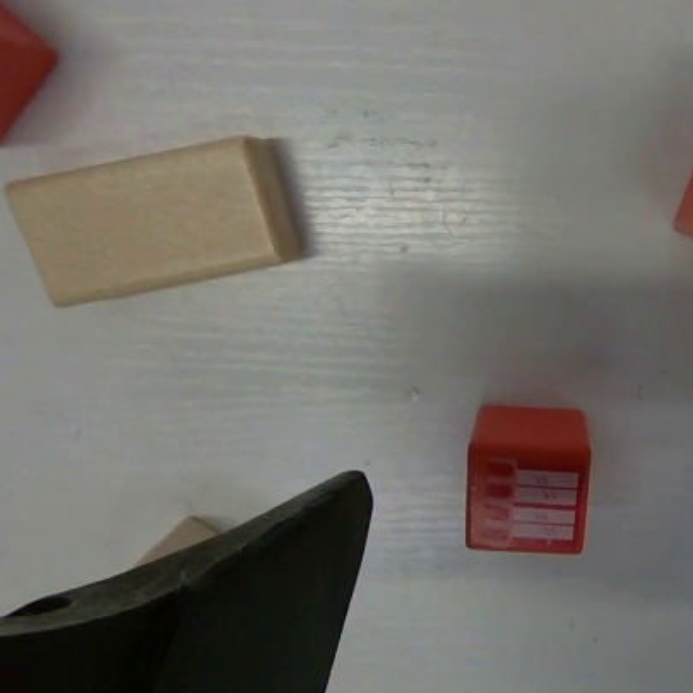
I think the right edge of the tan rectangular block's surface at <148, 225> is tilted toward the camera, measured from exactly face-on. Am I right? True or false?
true

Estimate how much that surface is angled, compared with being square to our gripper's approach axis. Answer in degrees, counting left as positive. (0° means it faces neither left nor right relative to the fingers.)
-2

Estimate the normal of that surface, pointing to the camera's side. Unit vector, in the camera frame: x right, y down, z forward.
x=-0.27, y=0.22, z=-0.94

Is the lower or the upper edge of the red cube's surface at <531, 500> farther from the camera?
lower

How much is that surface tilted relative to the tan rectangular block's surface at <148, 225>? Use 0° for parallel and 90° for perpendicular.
2 degrees

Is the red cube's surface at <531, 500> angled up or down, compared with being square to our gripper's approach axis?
up

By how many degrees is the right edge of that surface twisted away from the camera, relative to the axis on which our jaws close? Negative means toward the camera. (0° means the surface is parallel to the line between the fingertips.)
1

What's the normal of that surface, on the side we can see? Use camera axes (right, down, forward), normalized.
x=-0.29, y=0.18, z=-0.94

